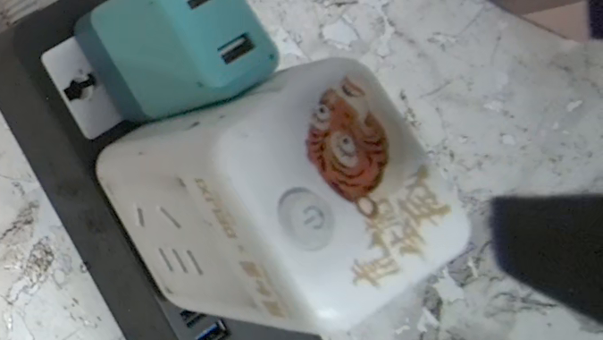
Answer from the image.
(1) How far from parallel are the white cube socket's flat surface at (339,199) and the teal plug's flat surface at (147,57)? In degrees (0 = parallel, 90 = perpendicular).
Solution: 80 deg
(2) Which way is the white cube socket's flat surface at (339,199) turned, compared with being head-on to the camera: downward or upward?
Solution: up
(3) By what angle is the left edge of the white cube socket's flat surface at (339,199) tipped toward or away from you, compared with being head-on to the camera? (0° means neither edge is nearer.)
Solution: 36 deg toward
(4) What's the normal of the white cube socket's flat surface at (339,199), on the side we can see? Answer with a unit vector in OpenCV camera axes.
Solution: (0.55, -0.17, -0.81)
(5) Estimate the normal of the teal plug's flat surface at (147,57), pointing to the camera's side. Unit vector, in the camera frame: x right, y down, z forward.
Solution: (-0.55, 0.46, -0.70)
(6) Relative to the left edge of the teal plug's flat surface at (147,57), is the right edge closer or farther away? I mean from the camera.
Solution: closer
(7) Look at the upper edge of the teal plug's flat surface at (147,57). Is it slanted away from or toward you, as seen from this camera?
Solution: toward
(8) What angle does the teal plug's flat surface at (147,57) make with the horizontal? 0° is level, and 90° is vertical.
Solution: 88 deg
